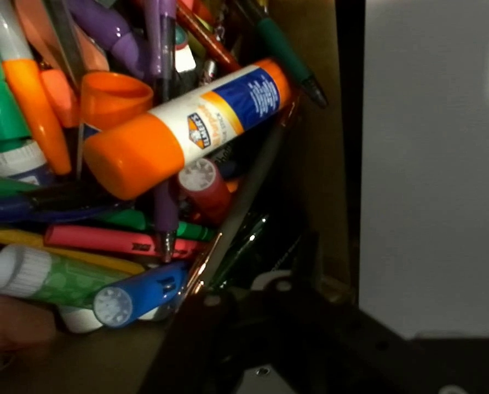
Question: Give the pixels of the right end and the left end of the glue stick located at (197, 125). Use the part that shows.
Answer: (286, 77) and (97, 179)

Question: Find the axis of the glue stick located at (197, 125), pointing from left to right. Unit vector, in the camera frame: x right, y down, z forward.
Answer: x=0.70, y=-0.54, z=0.45

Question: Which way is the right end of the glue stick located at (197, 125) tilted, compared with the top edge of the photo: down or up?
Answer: Up.

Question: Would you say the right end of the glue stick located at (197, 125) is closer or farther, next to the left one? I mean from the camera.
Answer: Farther.

